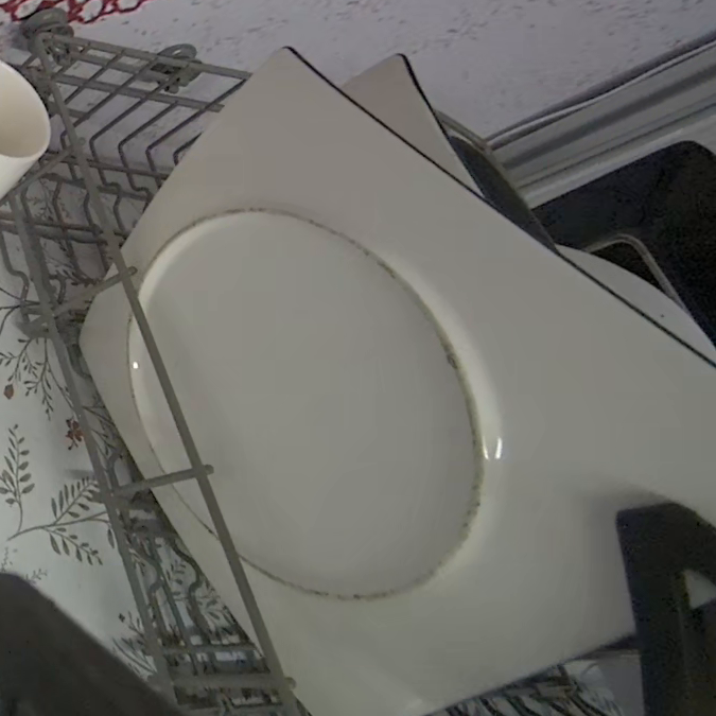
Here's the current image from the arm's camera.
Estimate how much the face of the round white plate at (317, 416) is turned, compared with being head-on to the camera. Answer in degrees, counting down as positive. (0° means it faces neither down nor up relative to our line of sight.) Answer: 12
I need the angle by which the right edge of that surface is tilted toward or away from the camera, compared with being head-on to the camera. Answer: 24° toward
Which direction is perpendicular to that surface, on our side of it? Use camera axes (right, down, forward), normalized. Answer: (-0.36, 0.14, -0.92)
